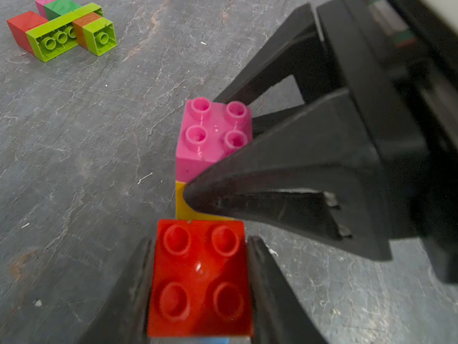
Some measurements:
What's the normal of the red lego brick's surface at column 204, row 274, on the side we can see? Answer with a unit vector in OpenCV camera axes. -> [0.12, -0.41, -0.90]
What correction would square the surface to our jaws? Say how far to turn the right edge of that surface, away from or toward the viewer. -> Turn it 2 deg toward the viewer.
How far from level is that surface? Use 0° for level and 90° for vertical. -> 7 deg.
